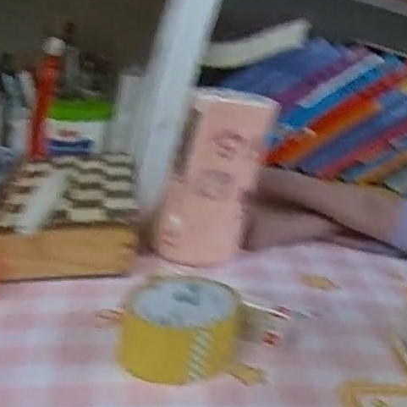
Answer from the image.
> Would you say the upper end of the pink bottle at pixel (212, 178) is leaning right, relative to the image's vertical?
yes
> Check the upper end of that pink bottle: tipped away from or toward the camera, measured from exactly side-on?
toward
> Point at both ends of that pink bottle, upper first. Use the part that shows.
(236, 91) and (193, 266)
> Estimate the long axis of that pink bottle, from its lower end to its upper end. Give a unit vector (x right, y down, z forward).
(0.16, -0.94, -0.29)
